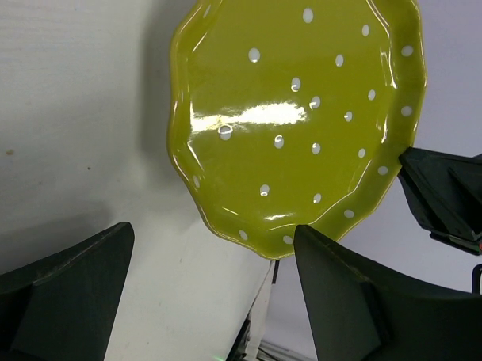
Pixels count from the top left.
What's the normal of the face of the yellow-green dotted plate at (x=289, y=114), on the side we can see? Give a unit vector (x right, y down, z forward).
x=0.54, y=0.27, z=-0.80
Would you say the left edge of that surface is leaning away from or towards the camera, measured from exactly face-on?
towards the camera
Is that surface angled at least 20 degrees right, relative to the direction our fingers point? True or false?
true
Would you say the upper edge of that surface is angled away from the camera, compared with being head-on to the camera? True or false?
false
